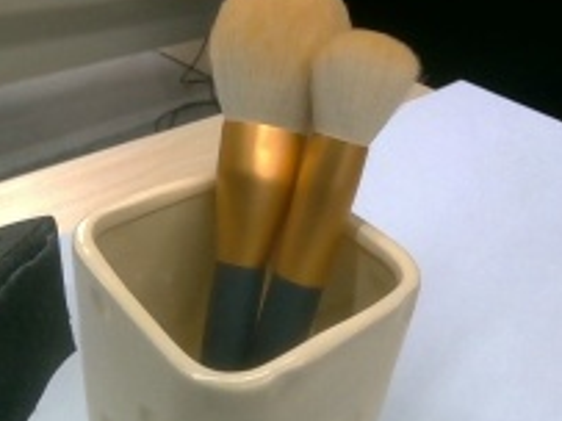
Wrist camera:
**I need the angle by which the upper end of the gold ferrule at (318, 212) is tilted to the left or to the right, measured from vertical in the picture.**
16° right

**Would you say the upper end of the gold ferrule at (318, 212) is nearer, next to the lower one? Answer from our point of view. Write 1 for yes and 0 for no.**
1

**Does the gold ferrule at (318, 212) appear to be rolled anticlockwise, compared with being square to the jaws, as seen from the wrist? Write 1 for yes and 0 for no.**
0

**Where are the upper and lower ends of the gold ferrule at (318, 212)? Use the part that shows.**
(339, 140) and (297, 283)

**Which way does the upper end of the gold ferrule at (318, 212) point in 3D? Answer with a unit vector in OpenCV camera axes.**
x=0.26, y=-0.94, z=-0.20

